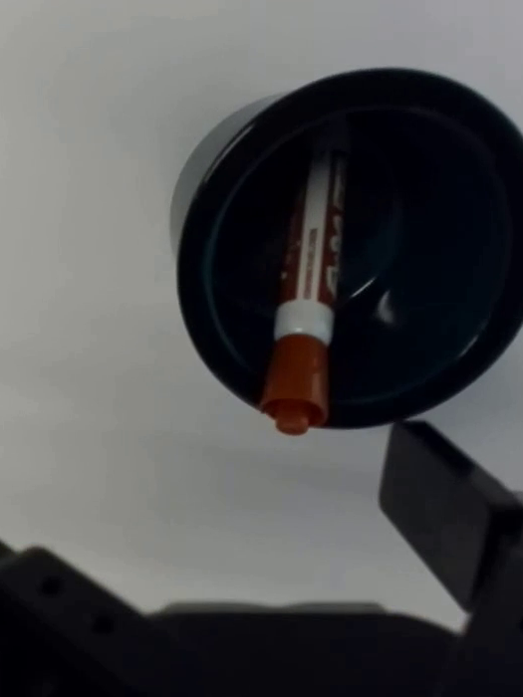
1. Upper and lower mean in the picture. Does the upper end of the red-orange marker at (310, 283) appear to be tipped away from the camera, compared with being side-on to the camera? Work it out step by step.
Ends: upper (333, 122); lower (288, 434)
Axis, lower to upper (right, down, forward): [0.14, -0.87, 0.46]
Result: yep
